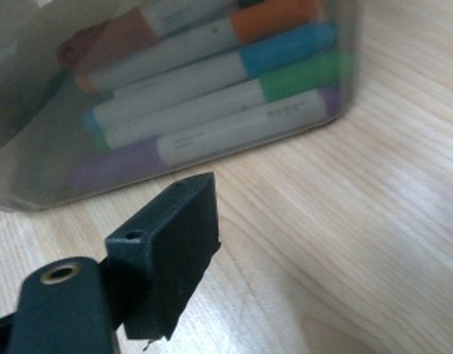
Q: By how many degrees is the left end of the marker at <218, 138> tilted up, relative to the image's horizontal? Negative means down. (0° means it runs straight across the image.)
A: -18
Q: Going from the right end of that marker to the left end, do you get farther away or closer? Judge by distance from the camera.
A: farther away
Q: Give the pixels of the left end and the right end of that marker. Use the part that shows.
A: <70, 186> and <341, 97>
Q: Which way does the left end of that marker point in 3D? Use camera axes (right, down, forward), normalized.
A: [-0.91, 0.30, 0.30]
